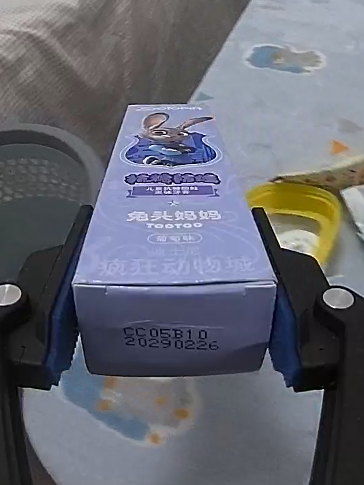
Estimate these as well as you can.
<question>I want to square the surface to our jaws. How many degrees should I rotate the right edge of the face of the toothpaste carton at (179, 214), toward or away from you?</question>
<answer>turn it away from me by 1 degree</answer>
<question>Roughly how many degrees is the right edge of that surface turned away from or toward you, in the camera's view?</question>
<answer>toward by 1 degree</answer>
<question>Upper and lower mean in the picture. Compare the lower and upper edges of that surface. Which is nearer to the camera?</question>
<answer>lower</answer>
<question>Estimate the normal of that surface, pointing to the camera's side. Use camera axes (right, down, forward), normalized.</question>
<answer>(0.00, -0.80, -0.60)</answer>
